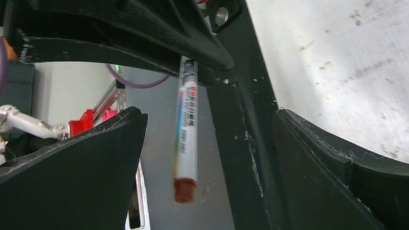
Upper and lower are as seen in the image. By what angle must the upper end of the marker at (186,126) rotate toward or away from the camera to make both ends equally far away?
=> Turn it 41 degrees toward the camera.
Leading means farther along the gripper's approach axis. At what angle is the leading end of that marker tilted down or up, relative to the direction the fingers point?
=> 8 degrees down.
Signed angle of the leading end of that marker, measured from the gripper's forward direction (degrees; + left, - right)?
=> 3
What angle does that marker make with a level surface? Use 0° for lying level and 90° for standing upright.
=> 20 degrees.
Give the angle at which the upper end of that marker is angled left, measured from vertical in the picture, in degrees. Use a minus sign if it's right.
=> -2
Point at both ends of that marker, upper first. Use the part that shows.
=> (188,56) and (184,202)
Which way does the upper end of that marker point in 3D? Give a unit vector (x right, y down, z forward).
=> x=-0.03, y=-0.76, z=0.65
